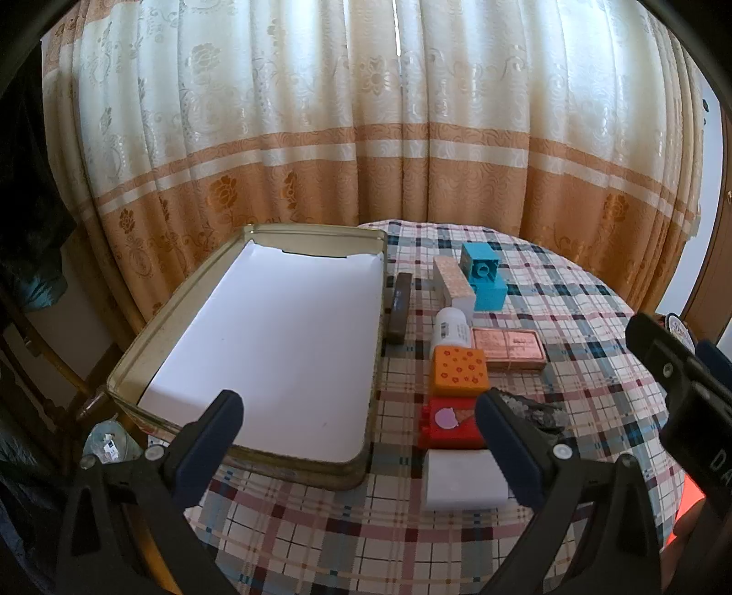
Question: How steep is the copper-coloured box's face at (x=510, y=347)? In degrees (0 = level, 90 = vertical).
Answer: 5 degrees

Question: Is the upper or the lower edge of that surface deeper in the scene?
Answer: Upper

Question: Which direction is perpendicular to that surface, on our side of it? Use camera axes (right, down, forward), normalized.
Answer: x=-0.07, y=-0.76, z=-0.64

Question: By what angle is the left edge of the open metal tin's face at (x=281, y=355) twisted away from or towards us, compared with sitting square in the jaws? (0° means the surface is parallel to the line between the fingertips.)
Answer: 1 degree towards

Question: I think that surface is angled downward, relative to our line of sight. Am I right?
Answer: No

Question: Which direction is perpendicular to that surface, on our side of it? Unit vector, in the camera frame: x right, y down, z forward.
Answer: x=0.06, y=-0.80, z=-0.60

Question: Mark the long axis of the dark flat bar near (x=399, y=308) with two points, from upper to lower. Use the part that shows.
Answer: (x=404, y=272) and (x=394, y=345)

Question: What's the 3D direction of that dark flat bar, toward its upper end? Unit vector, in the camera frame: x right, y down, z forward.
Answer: x=0.17, y=-0.62, z=0.76

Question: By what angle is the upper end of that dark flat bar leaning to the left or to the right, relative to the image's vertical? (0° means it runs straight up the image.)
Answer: 7 degrees right

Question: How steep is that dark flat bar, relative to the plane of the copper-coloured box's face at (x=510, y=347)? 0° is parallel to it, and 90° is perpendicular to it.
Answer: 2 degrees

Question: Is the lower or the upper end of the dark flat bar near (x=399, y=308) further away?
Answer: Upper

